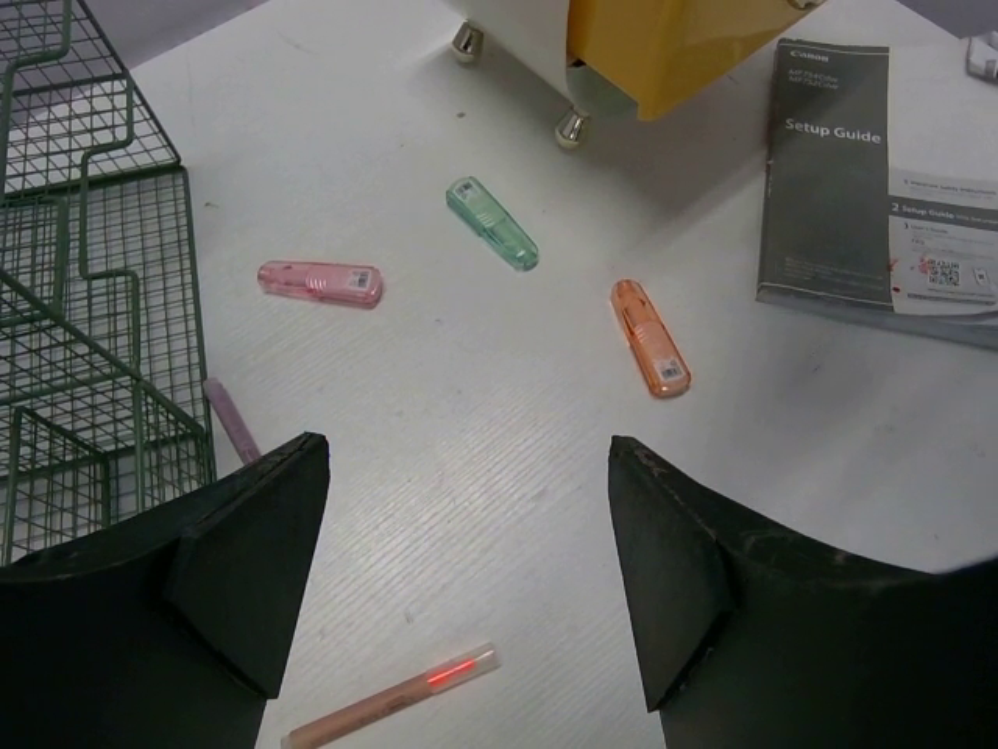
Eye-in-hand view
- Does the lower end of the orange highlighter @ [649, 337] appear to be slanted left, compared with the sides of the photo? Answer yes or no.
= no
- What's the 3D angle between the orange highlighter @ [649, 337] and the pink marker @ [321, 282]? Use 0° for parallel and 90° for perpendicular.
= 62°
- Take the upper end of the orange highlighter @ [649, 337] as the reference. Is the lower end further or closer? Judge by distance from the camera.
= closer
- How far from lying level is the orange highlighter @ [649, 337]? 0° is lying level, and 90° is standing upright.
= 3°
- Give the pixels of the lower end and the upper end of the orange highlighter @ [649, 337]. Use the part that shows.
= [677, 395] and [620, 281]
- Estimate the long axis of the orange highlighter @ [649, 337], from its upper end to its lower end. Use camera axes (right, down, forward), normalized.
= x=0.31, y=0.85, z=-0.42
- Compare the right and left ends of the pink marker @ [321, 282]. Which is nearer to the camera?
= the right end
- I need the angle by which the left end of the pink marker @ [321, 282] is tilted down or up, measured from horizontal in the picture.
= 7° up
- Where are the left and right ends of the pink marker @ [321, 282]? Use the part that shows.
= [257, 274] and [382, 290]
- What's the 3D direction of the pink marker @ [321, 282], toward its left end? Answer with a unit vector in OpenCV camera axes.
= x=-0.99, y=-0.14, z=0.10
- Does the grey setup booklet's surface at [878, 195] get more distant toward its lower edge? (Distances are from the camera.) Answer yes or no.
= no
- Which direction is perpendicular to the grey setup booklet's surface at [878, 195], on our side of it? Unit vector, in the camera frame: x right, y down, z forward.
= x=-0.04, y=-0.41, z=-0.91
